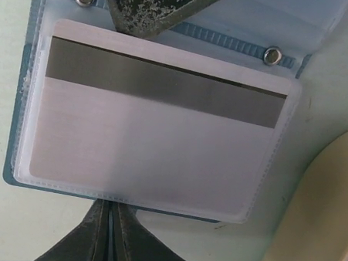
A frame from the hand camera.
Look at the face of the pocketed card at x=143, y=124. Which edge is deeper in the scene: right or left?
the right edge
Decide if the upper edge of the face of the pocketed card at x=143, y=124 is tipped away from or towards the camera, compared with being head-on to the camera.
towards the camera
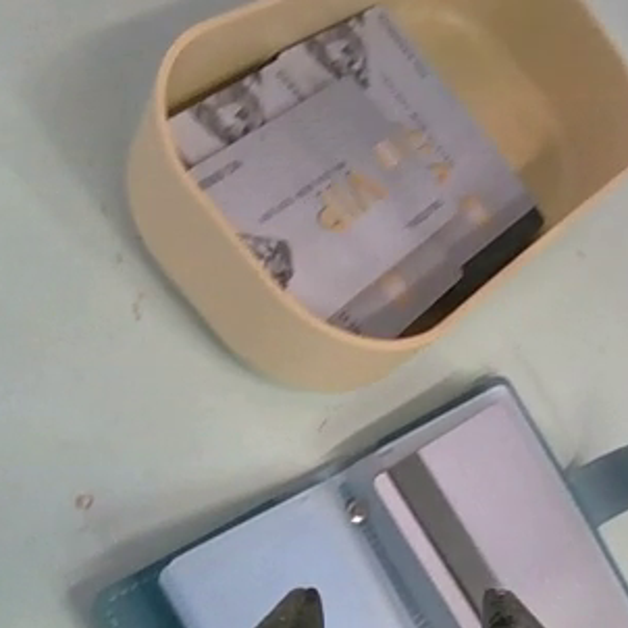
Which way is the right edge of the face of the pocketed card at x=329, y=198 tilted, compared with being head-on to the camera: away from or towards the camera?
away from the camera
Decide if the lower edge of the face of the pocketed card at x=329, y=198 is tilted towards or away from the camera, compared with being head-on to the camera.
towards the camera
